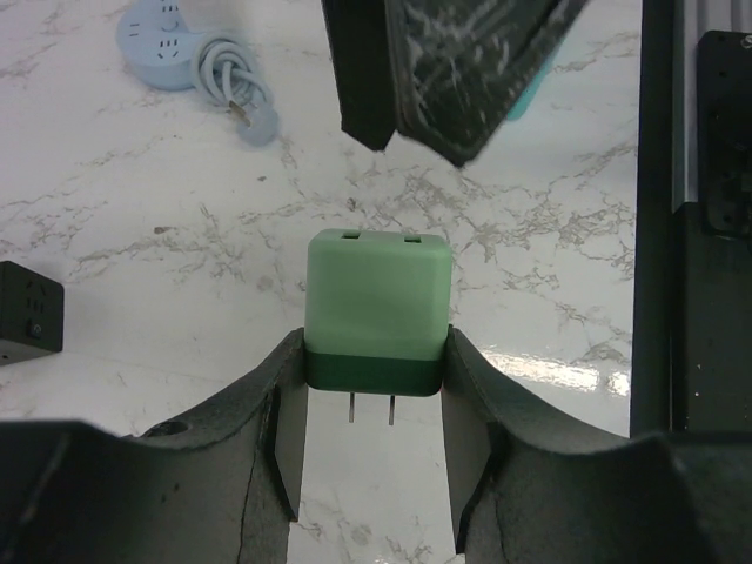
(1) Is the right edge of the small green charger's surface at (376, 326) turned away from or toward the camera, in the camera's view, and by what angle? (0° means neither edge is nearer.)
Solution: 3° toward.
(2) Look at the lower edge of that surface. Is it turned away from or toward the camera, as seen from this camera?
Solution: Away.
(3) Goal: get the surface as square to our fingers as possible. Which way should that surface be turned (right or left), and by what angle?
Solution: Turn it 2° right.
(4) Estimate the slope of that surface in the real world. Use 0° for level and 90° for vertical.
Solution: 34°.
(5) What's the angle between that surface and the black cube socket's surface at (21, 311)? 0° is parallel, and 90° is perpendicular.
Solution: 85°.
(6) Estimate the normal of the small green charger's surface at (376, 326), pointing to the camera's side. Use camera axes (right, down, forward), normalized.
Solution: [-0.05, 0.25, -0.97]
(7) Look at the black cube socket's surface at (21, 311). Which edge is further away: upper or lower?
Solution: Upper.
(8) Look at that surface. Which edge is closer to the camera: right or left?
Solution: Left.
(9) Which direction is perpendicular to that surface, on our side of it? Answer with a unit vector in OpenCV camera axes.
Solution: [0.98, -0.20, -0.02]
